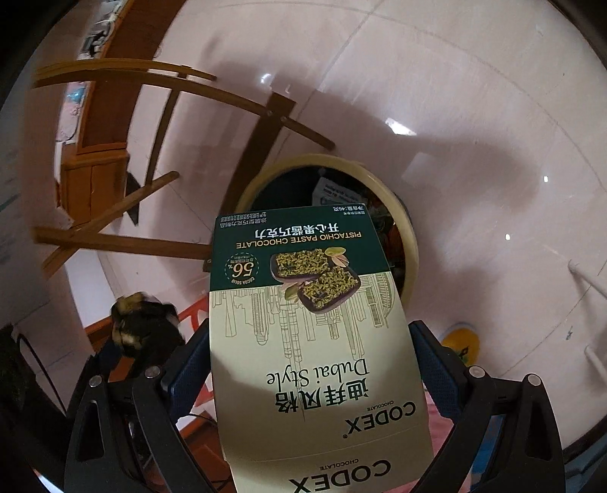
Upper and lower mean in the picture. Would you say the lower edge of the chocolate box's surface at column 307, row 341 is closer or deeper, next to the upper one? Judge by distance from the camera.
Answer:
closer
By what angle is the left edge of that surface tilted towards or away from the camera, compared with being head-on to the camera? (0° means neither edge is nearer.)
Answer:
2° towards the camera
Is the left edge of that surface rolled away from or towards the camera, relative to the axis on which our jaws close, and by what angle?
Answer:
3° towards the camera
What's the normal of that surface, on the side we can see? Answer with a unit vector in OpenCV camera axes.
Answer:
x=0.03, y=-0.57, z=-0.82
